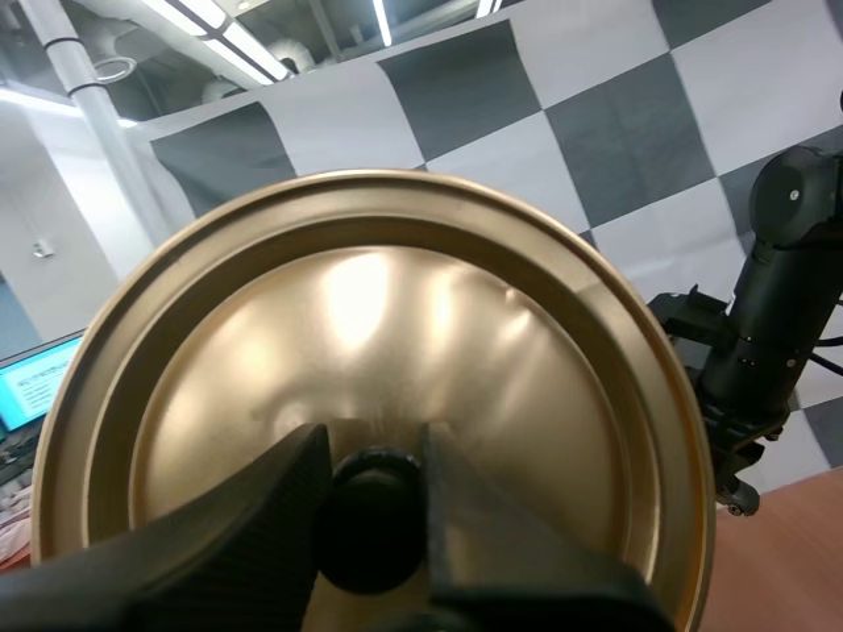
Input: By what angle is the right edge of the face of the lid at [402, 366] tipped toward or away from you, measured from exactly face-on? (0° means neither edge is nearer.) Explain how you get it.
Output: Normal (right, down, forward): [-0.01, -0.13, -0.99]
Result: 3° toward
